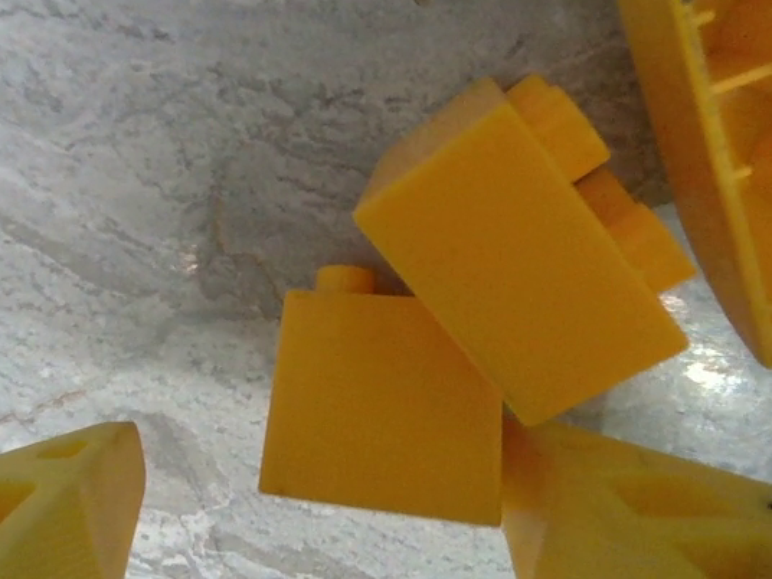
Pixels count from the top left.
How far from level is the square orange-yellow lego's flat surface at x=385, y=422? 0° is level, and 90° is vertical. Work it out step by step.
Normal (right, down, forward): [-0.14, -0.13, -0.98]
Up: [-0.11, 0.44, -0.89]
Result: 34 deg
